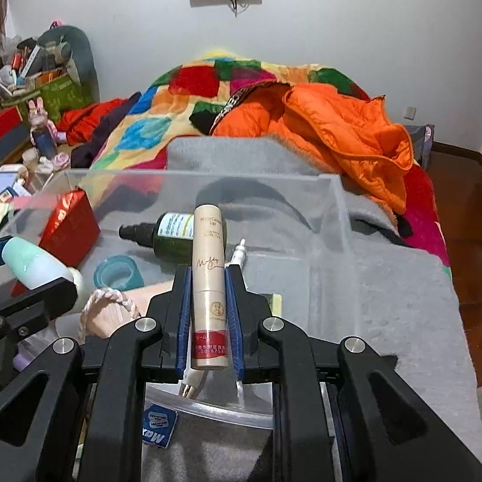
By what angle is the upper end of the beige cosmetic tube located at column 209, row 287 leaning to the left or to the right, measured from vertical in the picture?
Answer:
0°.
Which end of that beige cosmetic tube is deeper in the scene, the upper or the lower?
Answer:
Upper.
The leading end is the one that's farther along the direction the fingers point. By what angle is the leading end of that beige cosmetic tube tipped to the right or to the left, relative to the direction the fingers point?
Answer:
0°.
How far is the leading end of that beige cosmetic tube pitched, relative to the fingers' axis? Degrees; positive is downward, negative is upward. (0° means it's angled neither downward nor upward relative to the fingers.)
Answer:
-35
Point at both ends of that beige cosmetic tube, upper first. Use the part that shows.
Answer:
column 209, row 204 and column 209, row 370
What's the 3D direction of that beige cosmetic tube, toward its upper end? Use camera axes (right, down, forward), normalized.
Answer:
(-0.08, -0.84, 0.54)
